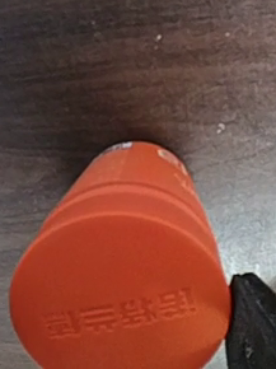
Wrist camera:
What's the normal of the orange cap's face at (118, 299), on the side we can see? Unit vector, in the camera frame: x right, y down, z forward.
x=-0.02, y=0.22, z=-0.98
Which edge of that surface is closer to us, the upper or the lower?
upper
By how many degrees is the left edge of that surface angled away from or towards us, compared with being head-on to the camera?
4 degrees away
